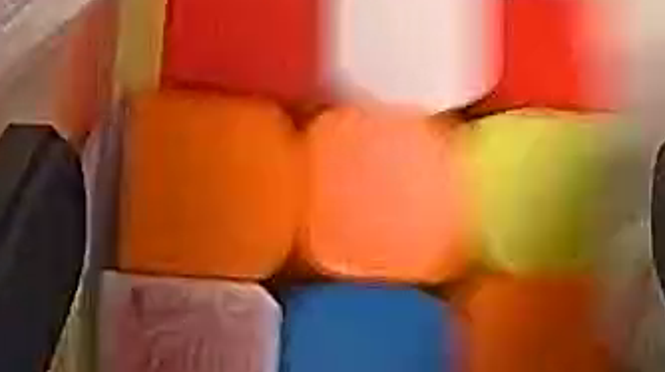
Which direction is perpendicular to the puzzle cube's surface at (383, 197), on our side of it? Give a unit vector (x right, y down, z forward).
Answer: (0.29, -0.07, -0.96)
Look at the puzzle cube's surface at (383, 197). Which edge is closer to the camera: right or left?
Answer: Left.
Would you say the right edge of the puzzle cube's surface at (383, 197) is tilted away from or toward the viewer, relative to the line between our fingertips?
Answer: Away.
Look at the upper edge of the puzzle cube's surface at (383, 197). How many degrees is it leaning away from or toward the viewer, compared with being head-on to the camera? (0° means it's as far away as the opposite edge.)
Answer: Away by 4 degrees.
